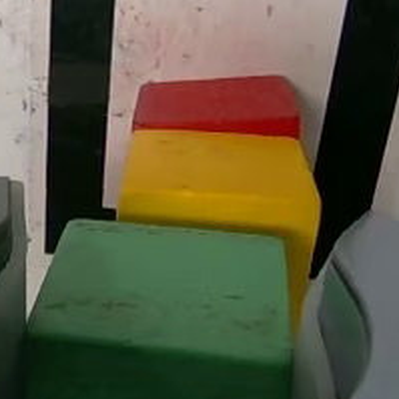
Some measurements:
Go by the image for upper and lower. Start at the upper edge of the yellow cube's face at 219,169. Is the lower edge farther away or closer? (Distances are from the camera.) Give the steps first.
Normal (right, down, forward): [0.07, -0.93, -0.37]
Result: closer
